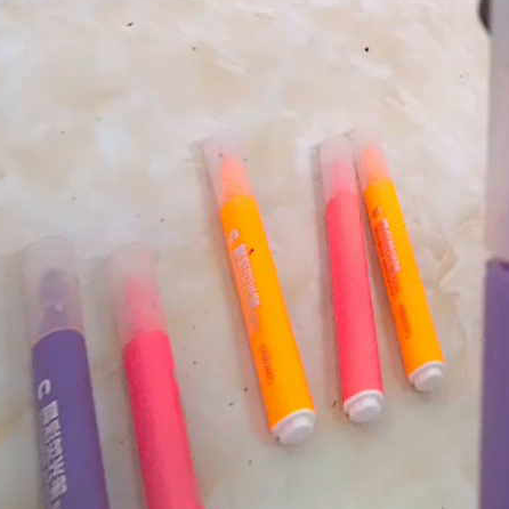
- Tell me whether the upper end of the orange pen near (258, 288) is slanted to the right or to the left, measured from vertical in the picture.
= Left.
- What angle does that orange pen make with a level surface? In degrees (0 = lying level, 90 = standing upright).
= 1 degree.
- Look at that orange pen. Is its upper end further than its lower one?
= Yes.
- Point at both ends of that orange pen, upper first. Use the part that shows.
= (218, 136) and (299, 443)
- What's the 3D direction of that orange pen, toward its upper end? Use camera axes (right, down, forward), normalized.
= (-0.23, -0.79, 0.57)
